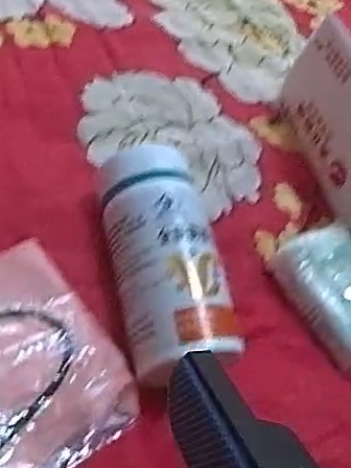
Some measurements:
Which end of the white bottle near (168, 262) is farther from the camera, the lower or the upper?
upper
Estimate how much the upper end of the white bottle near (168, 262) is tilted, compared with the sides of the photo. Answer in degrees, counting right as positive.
-14
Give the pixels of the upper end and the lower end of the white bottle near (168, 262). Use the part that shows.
(138, 146) and (194, 378)
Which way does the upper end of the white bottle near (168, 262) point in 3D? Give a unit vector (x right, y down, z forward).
[-0.23, -0.87, 0.44]
